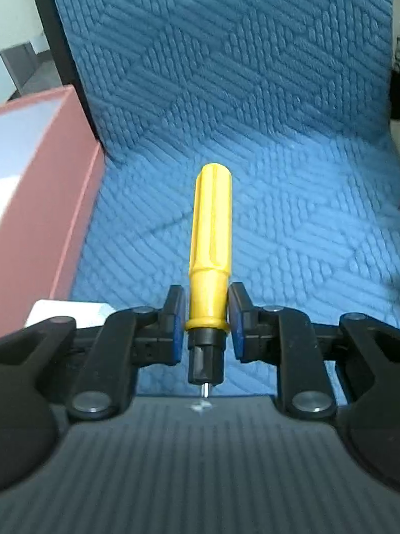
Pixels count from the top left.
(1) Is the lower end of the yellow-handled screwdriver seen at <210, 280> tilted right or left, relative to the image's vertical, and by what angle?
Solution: 3° left
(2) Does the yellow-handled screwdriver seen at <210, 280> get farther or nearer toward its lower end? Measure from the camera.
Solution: nearer
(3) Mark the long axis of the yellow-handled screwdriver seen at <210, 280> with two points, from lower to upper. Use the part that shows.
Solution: <204, 396> and <215, 163>
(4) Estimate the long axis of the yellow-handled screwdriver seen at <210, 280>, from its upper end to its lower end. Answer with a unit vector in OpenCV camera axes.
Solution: x=-0.06, y=0.85, z=-0.53
